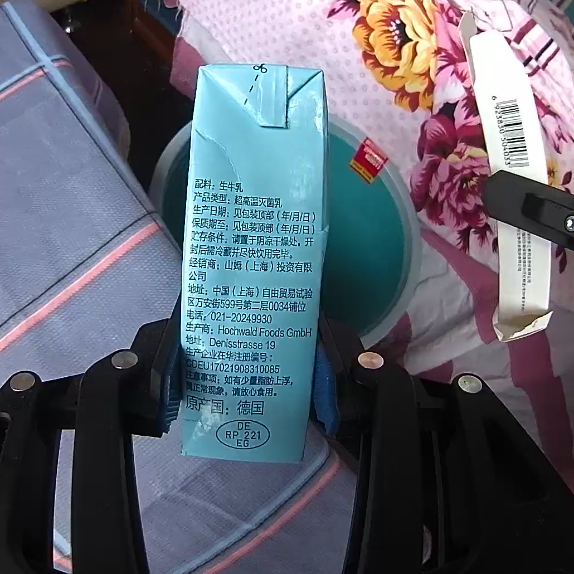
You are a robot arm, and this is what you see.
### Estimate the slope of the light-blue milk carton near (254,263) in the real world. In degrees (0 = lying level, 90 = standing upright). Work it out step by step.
Ends: upper (263,64); lower (241,460)
Axis, lower to upper (right, down, forward): [0.05, -0.99, -0.11]
Up: [0.33, -0.22, -0.92]
Result: 20 deg

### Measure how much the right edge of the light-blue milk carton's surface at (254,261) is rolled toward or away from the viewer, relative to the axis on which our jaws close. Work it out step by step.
Normal (right, down, forward): [0.10, 0.12, -0.99]
Line between the fingertips: [0.99, -0.01, 0.14]
Result: toward the viewer by 2 deg

